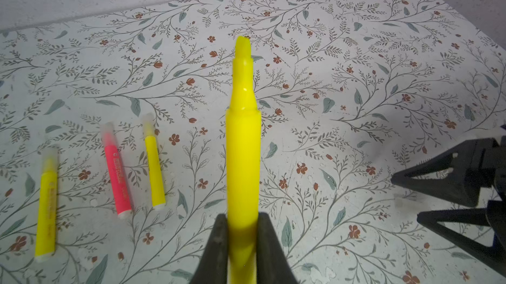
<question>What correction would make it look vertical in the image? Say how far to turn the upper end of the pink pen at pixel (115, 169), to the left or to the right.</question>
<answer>turn it right by 12 deg</answer>
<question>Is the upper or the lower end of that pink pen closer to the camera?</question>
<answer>lower</answer>
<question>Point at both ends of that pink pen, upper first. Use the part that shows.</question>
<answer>(105, 123) and (126, 217)</answer>
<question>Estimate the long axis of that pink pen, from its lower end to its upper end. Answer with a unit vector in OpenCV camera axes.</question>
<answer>x=-0.52, y=-0.80, z=0.31</answer>
